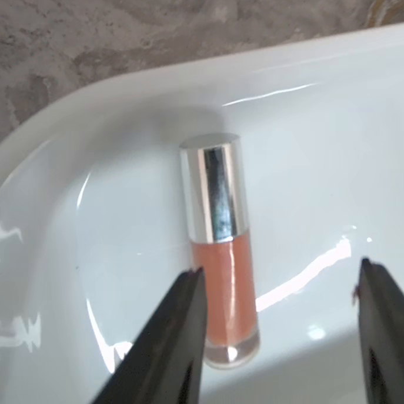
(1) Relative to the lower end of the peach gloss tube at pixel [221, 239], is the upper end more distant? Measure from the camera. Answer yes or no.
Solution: No.
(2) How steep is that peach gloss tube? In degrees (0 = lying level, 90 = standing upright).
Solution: 3 degrees.
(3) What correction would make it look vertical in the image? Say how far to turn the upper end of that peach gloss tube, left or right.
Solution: Turn it 8 degrees right.
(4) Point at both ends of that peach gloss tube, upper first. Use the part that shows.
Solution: [205, 135] and [239, 364]
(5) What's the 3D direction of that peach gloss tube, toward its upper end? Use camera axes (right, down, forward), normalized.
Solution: x=-0.18, y=-0.94, z=-0.28
